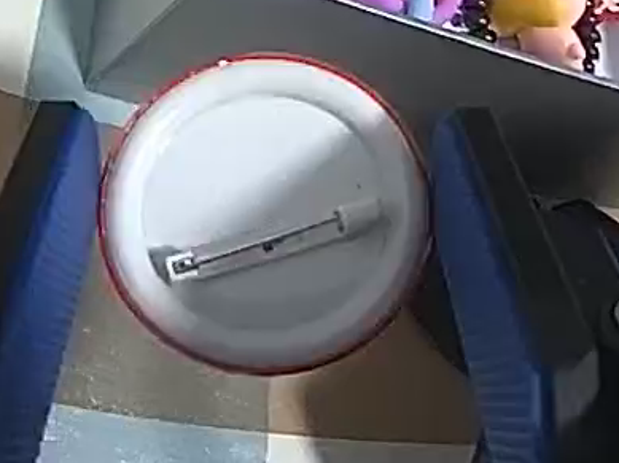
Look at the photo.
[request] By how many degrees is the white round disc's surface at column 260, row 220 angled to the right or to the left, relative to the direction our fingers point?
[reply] 4 deg to the left
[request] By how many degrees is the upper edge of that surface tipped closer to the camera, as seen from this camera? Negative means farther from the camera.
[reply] -6
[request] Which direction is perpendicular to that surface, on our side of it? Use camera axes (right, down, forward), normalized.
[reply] (0.01, -0.09, -1.00)
